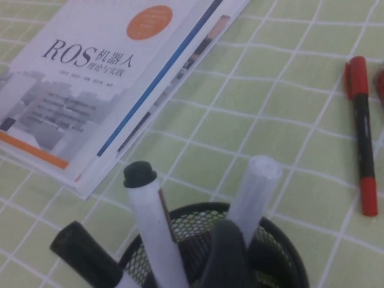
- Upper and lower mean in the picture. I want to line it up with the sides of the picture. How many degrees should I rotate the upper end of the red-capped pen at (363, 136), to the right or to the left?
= Turn it right by 6°.
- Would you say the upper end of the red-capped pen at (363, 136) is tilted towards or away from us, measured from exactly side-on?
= Away.
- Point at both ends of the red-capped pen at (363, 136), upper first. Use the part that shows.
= (354, 57) and (371, 216)
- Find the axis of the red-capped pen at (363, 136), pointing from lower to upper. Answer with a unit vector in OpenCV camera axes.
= x=0.12, y=-0.81, z=0.57
